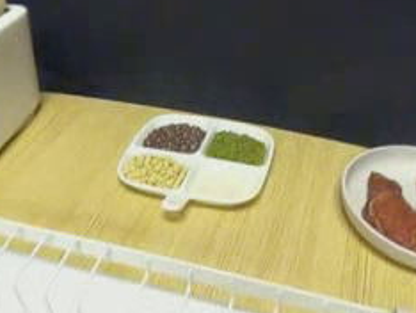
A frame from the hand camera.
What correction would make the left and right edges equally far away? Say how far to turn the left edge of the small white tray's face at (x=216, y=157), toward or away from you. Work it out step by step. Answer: Normal (right, down, forward): [0.02, -0.79, -0.62]
Result: Turn it 2 deg away from me
